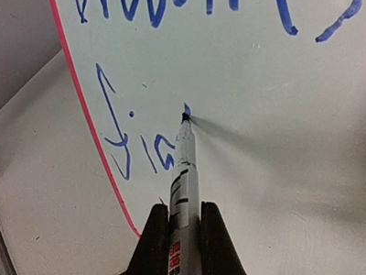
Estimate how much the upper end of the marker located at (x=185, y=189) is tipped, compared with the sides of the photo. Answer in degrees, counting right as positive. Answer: 1
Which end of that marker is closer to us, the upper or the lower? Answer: The lower end.
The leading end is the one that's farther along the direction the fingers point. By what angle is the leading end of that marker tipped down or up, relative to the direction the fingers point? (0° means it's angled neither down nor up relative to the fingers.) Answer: 7° down.
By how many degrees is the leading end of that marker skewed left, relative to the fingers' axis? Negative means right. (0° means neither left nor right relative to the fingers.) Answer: -1
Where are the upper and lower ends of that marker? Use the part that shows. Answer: (x=186, y=104) and (x=184, y=274)
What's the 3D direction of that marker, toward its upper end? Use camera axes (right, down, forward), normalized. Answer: (0.02, -0.56, 0.82)
